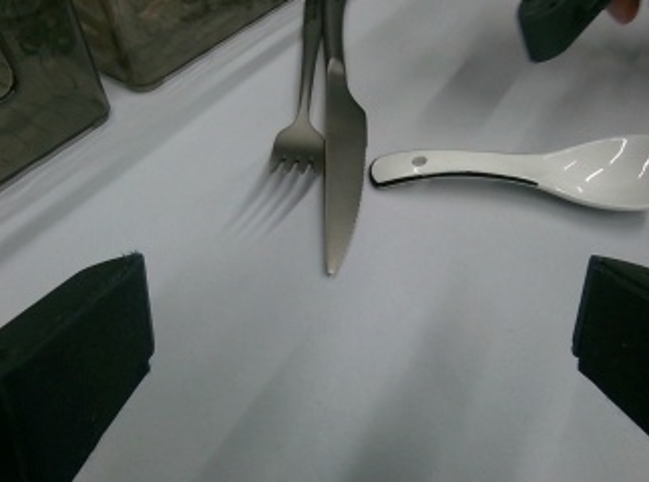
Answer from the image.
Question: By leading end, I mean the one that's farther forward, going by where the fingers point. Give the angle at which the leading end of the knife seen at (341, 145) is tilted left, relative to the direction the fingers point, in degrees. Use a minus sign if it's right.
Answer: 0

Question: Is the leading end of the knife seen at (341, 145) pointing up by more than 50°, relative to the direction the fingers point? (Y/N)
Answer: N

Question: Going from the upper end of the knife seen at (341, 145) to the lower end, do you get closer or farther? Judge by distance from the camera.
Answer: Closer.

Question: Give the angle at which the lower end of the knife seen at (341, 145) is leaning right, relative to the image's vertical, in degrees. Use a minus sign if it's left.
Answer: 2

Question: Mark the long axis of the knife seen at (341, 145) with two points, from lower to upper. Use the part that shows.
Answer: (345, 274) and (335, 0)

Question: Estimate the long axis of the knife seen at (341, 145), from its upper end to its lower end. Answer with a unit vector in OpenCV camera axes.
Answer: x=0.00, y=0.82, z=-0.57

